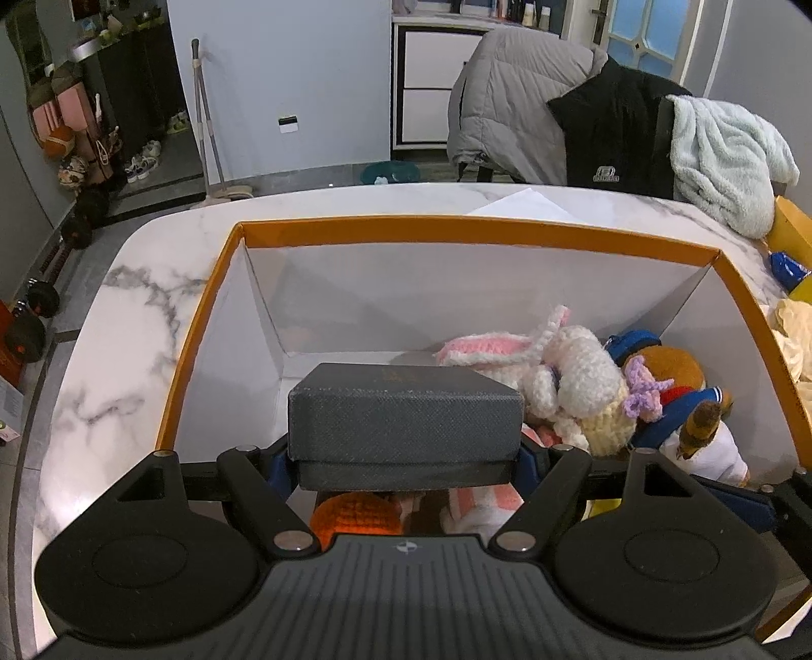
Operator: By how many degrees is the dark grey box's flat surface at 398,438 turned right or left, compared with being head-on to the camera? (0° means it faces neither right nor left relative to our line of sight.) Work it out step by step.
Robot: Normal (right, down, forward): x=0.11, y=0.05, z=-0.99
Result: 5° right
